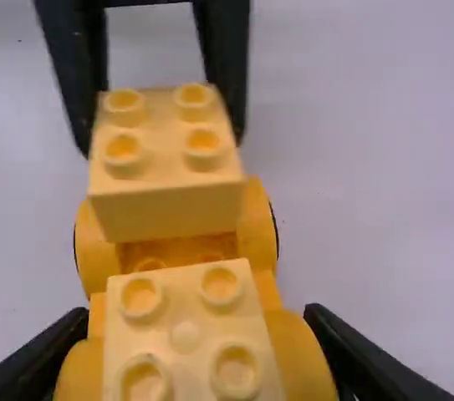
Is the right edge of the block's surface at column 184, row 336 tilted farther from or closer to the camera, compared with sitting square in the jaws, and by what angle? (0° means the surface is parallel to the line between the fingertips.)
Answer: Closer by 1 degree.
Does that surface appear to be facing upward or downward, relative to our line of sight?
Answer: Up.
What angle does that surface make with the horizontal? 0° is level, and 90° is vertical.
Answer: 4 degrees.
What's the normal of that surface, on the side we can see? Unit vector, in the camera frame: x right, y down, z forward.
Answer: (0.03, -0.70, -0.72)
